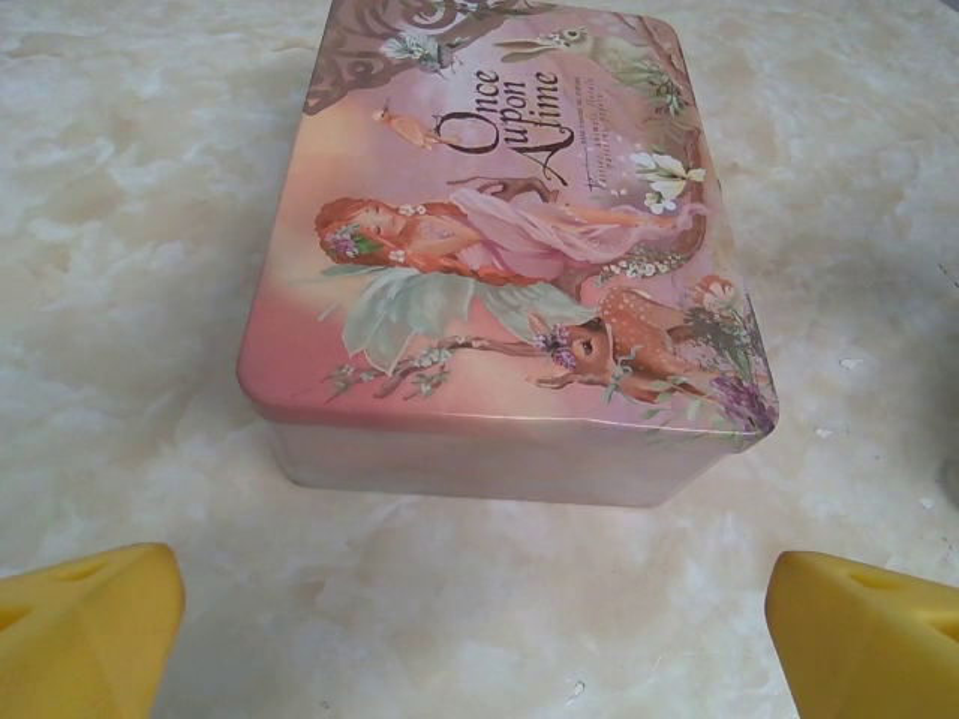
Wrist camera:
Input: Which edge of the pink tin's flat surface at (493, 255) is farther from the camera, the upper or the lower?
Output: upper
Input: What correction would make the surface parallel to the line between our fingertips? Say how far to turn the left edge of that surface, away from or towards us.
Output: turn it 8 degrees away from us
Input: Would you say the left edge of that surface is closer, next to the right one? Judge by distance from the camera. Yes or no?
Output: yes
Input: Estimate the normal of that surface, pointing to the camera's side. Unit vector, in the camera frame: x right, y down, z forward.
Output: x=0.14, y=-0.51, z=-0.85
